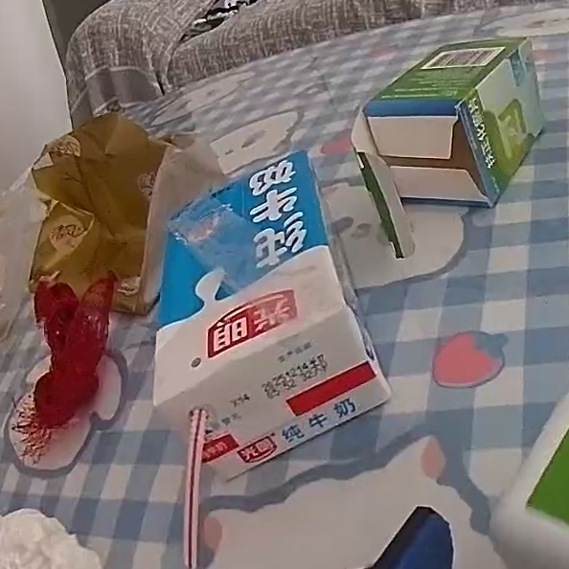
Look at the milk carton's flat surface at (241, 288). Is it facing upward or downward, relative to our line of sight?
upward
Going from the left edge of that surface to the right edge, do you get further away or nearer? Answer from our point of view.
nearer
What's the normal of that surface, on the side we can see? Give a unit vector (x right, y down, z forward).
[-0.42, -0.72, -0.55]
